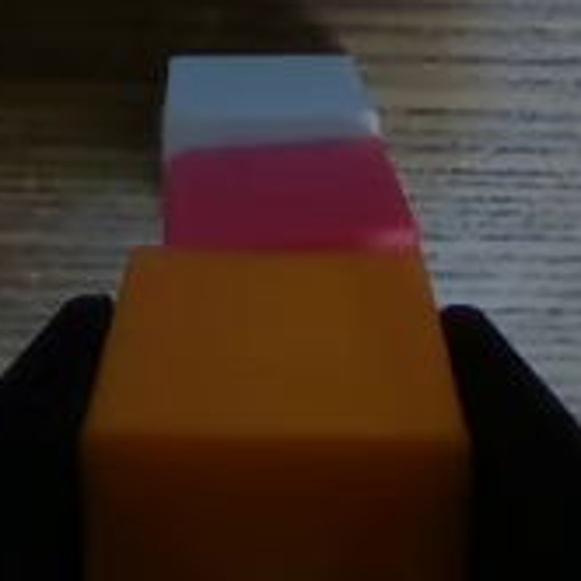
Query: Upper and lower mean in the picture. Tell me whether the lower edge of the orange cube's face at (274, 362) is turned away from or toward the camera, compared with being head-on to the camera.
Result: toward
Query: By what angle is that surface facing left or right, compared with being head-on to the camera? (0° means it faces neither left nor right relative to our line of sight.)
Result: 3 deg right
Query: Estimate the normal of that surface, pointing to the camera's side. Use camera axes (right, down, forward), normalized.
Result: x=0.03, y=-0.83, z=-0.56
